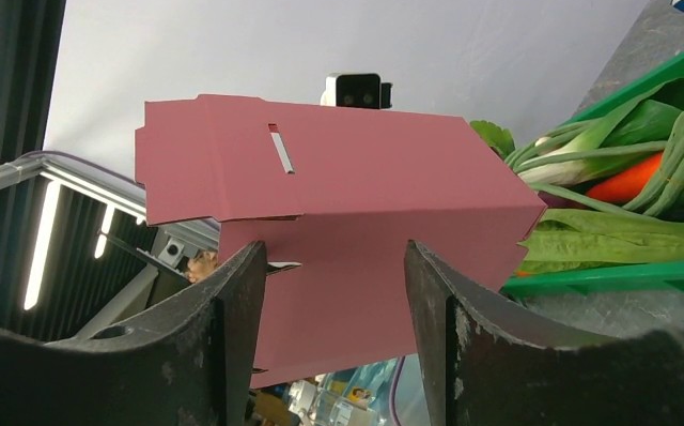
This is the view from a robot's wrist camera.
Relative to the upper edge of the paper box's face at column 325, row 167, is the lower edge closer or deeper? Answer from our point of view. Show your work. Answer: Normal (right, down, forward): [0.25, -0.74, -0.63]
Result: Closer.
